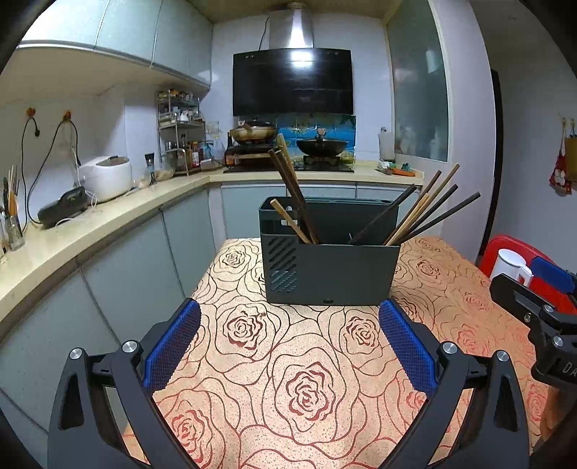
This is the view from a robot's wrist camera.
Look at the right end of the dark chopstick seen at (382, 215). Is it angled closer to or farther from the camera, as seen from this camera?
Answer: closer to the camera
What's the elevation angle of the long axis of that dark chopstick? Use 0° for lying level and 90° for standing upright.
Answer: 51 degrees
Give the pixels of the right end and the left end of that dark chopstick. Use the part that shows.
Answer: (415, 185) and (347, 244)
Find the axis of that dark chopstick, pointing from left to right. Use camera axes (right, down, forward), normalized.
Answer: (0.50, -0.57, -0.65)
